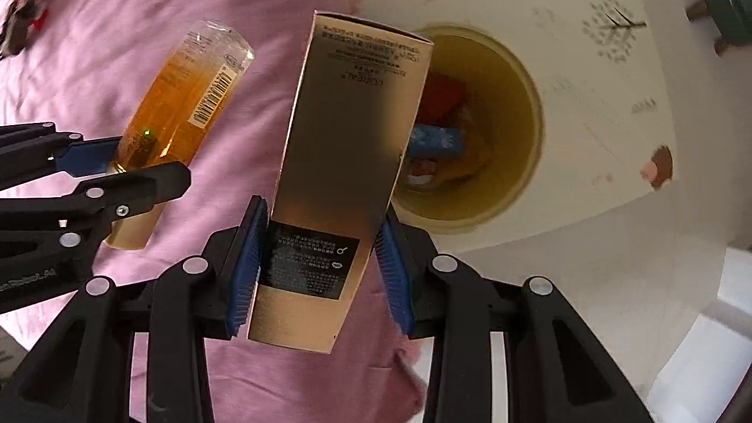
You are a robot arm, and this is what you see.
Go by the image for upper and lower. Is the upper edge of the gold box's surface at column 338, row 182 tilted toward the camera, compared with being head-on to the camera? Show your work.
Normal (right, down, forward): x=0.11, y=0.44, z=-0.89
Result: Yes.
